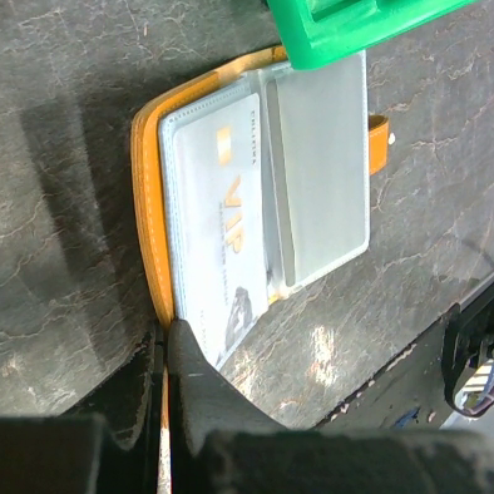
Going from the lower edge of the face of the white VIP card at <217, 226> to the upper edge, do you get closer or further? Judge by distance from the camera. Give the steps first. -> Normal (right, down, forward): (0.90, 0.15, -0.41)
Result: closer
